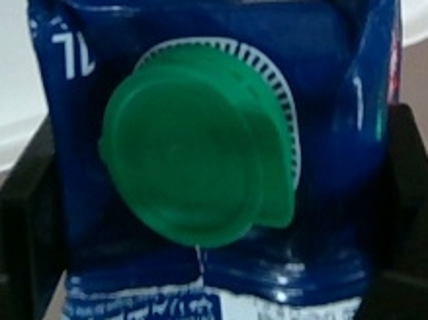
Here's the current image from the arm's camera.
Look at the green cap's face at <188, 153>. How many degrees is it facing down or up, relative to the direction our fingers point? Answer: 3° down
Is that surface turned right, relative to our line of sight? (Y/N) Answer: N
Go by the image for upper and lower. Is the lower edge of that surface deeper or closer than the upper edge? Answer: Deeper
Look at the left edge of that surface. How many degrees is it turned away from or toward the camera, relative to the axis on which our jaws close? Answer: 5° away
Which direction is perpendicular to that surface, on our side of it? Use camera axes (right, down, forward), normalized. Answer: (-0.16, 0.52, -0.84)
